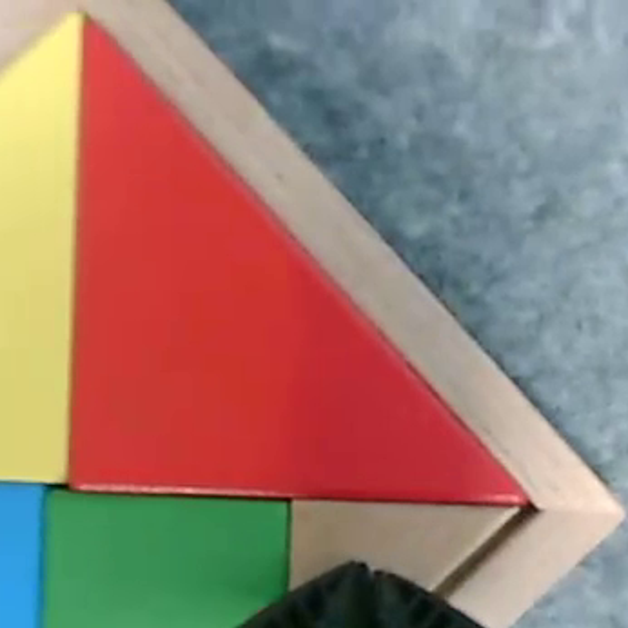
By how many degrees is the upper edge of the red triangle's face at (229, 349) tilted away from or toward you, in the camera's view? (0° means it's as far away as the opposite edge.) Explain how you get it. Normal (right, down, forward): x=-0.05, y=-0.14, z=-0.99
Result: 6° away from me
